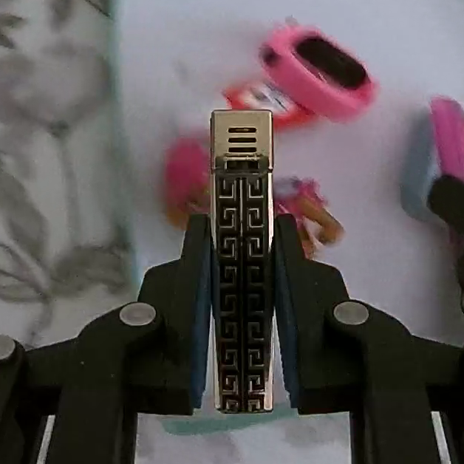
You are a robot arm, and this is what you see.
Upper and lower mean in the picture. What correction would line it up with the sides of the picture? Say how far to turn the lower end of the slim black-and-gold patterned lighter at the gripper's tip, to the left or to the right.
turn it left by 2°
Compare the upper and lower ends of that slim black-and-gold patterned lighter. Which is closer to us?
upper
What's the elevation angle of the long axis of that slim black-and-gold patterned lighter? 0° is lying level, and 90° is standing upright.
9°
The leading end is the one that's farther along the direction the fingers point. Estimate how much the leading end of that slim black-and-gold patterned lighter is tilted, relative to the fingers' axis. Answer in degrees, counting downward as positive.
-66
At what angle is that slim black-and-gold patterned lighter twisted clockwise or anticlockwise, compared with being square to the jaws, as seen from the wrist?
anticlockwise by 3°
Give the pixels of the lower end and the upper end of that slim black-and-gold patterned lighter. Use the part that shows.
(249,412) and (238,110)
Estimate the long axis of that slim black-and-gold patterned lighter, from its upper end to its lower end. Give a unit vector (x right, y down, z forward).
x=0.04, y=0.99, z=0.11
